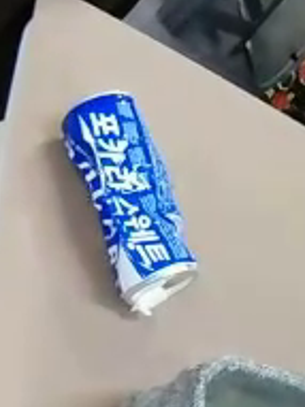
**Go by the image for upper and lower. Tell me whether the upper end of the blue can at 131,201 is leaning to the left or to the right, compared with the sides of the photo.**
Left.

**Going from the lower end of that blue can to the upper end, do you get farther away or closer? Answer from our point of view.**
Farther away.

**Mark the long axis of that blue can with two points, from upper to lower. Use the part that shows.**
101,94 and 164,308

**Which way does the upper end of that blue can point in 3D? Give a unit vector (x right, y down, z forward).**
(-0.28, -0.90, 0.33)

